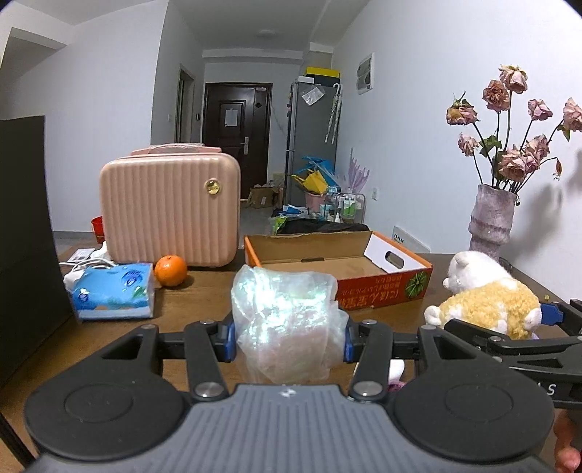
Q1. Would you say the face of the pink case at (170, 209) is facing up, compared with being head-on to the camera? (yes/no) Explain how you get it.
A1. Normal (right, down, forward): [0.15, 0.32, -0.94]
Result: No.

